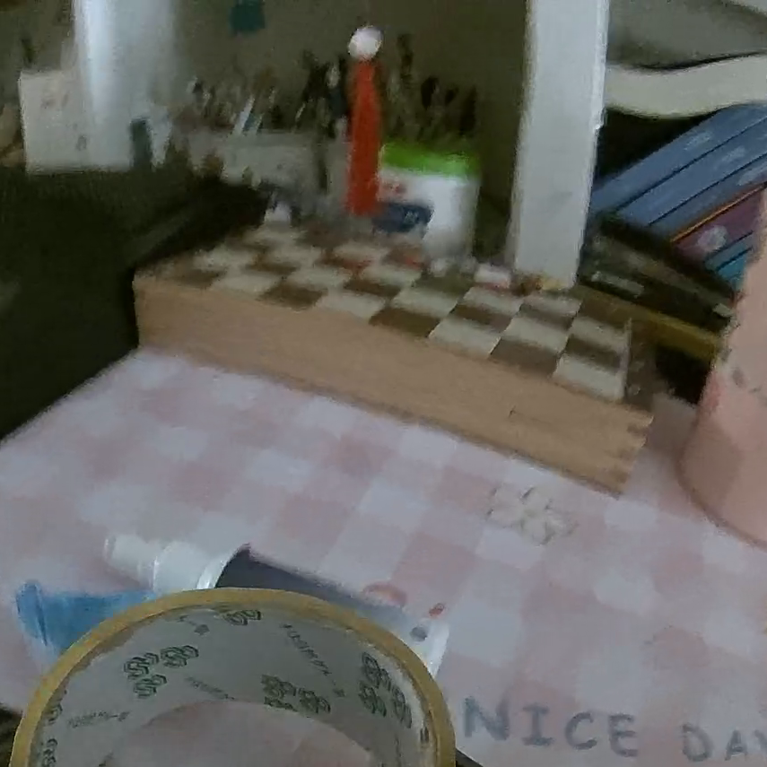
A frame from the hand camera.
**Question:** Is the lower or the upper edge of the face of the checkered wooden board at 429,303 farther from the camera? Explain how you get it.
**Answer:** Normal (right, down, forward): x=0.10, y=-0.87, z=-0.49
Result: the upper edge

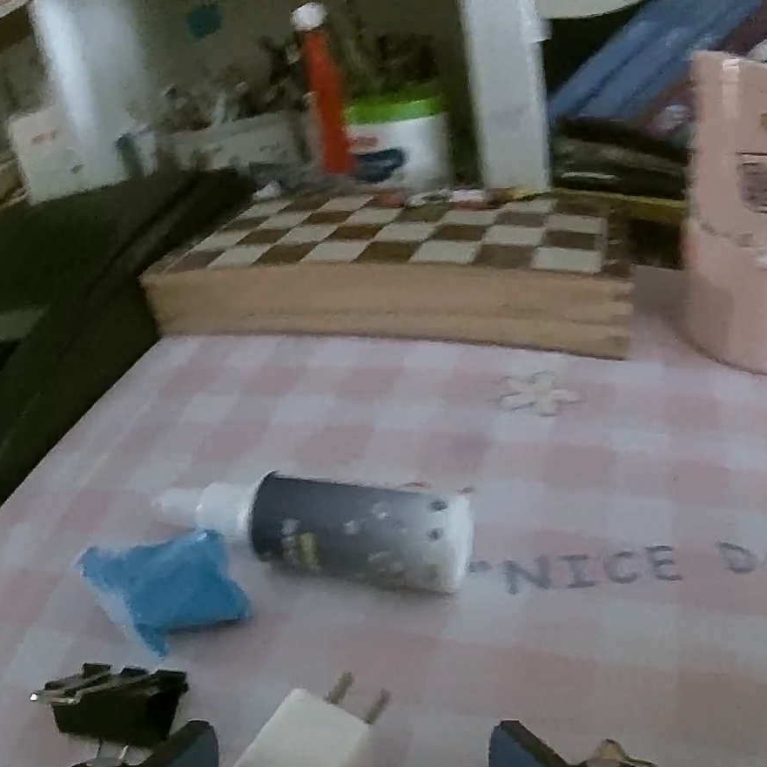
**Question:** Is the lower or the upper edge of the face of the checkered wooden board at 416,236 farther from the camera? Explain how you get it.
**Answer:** Normal (right, down, forward): x=-0.13, y=-0.83, z=-0.54
Result: the upper edge

